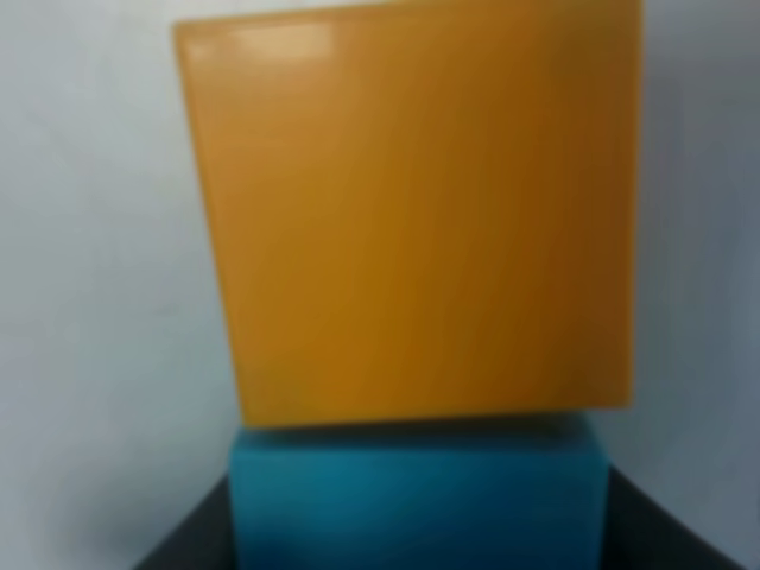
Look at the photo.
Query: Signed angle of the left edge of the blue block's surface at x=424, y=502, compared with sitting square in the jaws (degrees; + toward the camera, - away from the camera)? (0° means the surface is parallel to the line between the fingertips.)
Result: -5
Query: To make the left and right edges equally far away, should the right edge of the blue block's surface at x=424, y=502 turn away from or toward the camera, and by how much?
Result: turn it away from the camera by 1°
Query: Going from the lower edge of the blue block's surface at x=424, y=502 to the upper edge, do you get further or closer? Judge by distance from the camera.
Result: closer
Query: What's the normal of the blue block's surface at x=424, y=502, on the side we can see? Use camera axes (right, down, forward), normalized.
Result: [-0.06, 0.32, -0.95]
